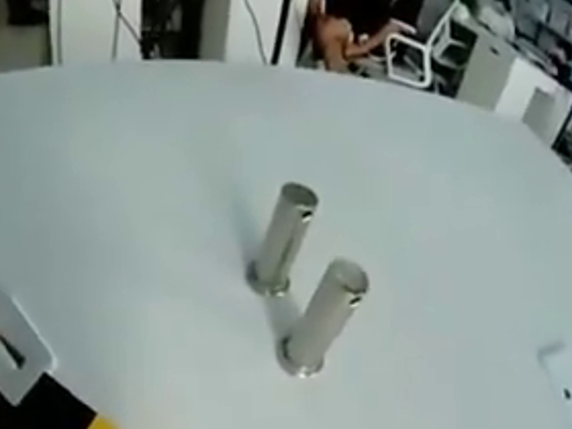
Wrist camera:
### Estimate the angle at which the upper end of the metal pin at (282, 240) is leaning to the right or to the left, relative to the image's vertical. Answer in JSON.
{"direction": "right", "degrees": 21}

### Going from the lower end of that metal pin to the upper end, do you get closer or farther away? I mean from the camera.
Closer.

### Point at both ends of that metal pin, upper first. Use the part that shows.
(303, 185) and (260, 294)

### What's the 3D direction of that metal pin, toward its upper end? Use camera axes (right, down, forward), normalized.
(0.30, -0.76, -0.58)

